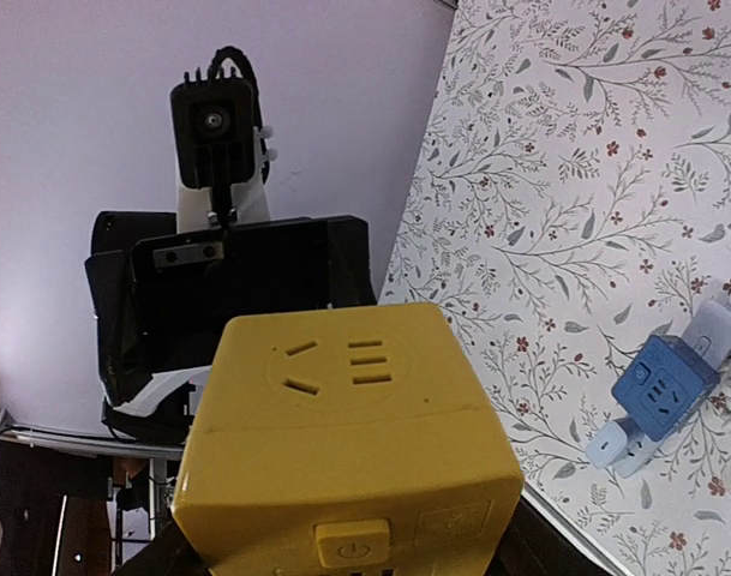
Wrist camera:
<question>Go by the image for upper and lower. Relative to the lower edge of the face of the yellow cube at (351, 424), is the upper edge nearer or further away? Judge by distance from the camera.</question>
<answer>Further away.</answer>
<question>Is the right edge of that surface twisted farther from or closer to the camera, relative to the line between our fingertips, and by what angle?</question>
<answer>Closer to the camera by 1°.</answer>
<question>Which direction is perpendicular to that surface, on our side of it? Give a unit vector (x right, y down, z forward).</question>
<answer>(-0.02, -0.87, -0.49)</answer>
